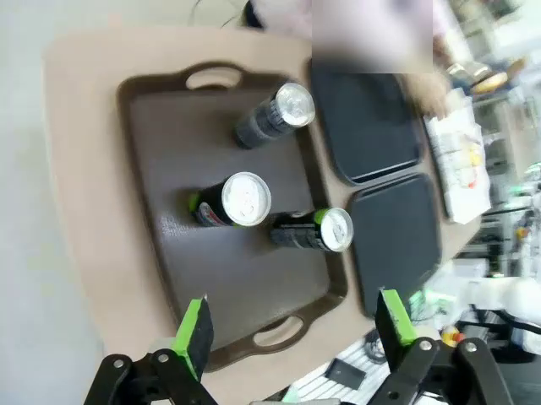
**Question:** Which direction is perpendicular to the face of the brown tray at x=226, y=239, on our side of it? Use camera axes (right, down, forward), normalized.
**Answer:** x=0.53, y=-0.08, z=-0.84

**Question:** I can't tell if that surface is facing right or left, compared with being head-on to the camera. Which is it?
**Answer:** right

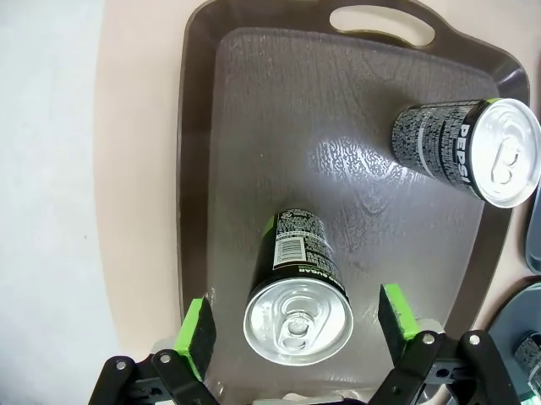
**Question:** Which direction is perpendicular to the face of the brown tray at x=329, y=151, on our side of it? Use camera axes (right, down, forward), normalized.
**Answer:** x=-0.04, y=0.28, z=-0.96

